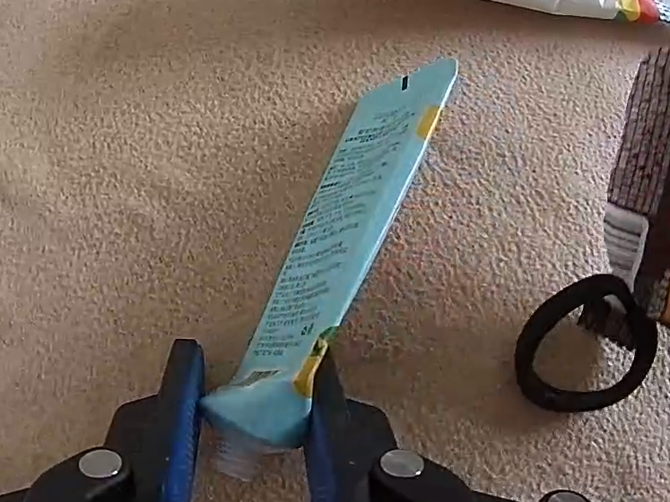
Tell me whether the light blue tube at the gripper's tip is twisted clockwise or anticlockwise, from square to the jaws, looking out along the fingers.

Clockwise

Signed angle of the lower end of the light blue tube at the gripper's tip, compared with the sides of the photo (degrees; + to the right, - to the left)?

-24

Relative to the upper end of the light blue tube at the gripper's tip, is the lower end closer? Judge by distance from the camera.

Yes

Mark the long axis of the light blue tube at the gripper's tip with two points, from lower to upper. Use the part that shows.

column 226, row 472 and column 419, row 43

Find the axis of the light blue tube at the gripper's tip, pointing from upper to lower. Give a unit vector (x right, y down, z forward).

x=-0.37, y=0.82, z=-0.44

